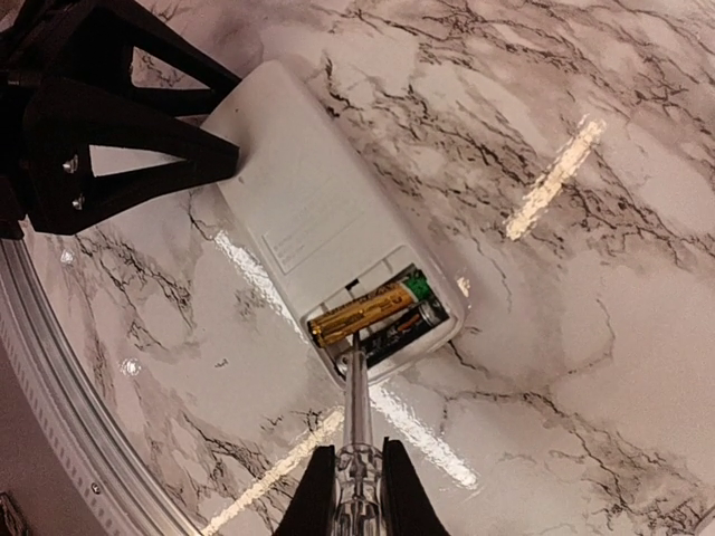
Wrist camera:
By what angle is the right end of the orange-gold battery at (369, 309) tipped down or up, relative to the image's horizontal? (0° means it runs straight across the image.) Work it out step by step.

Ends: right (426, 281); left (312, 336)
Result: Up by 26°.

